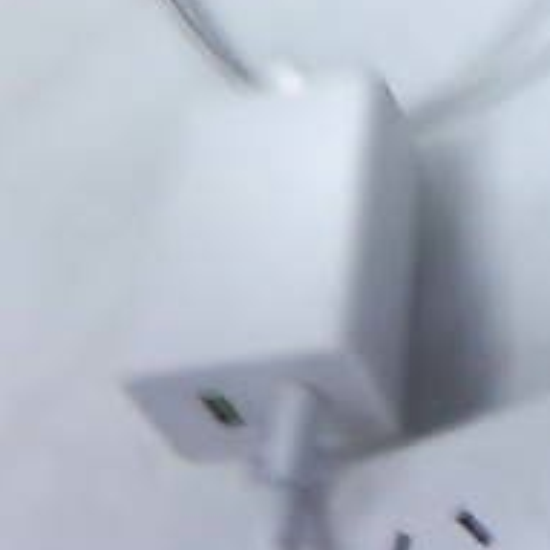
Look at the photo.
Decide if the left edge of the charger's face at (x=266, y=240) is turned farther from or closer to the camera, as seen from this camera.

farther from the camera

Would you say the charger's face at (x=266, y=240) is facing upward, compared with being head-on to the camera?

yes

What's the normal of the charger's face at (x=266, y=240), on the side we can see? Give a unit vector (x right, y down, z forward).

(-0.46, -0.45, -0.77)

